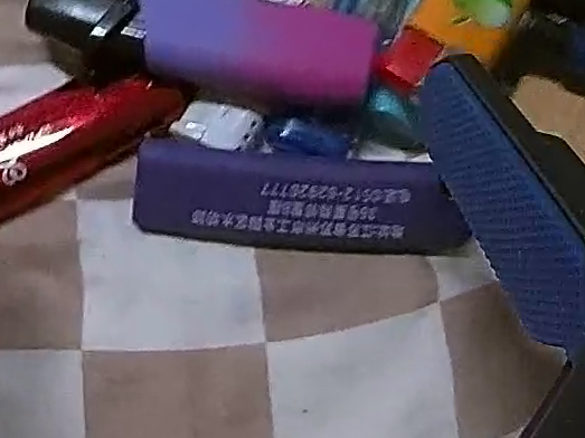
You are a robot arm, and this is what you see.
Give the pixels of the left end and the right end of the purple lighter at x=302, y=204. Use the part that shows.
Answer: x=132, y=181 and x=473, y=214
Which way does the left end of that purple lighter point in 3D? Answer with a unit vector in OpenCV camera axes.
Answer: [-0.99, -0.13, -0.08]
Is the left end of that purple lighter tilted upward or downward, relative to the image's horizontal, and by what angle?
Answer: 6° upward
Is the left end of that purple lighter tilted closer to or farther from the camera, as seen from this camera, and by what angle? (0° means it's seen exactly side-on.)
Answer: 6° closer to the camera
